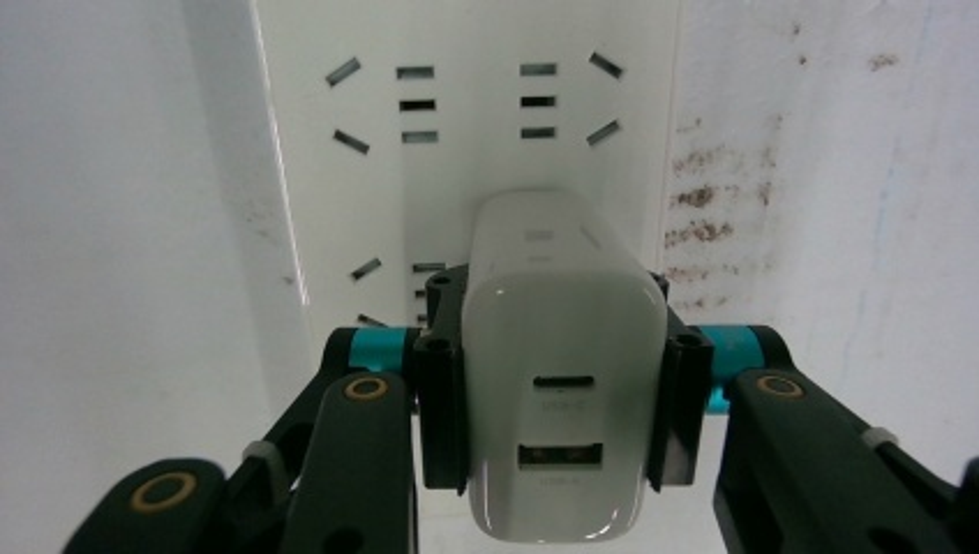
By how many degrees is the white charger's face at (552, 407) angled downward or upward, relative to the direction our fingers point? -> downward by 3 degrees
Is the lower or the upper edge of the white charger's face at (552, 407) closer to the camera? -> the upper edge
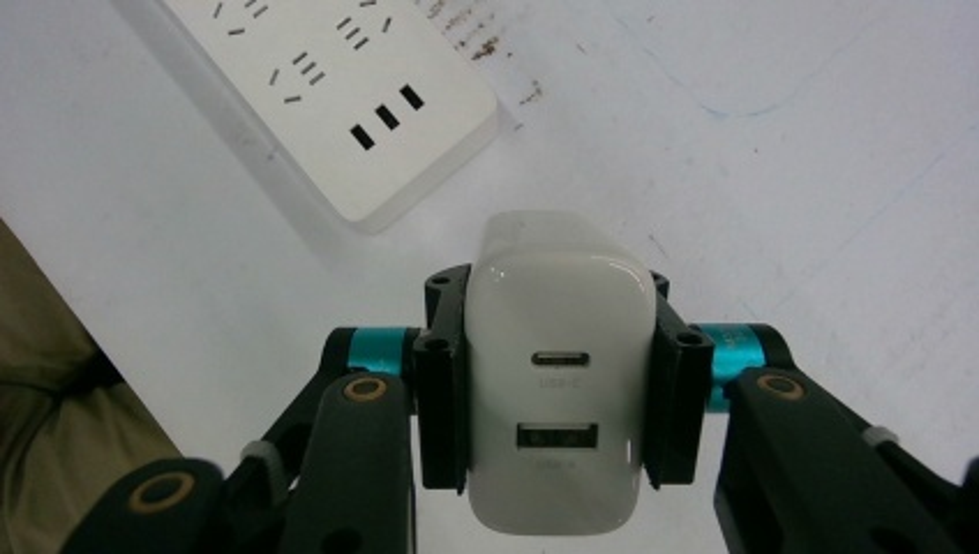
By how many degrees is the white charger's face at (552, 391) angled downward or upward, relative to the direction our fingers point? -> upward by 4 degrees
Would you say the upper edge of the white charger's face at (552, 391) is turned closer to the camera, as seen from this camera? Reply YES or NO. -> YES
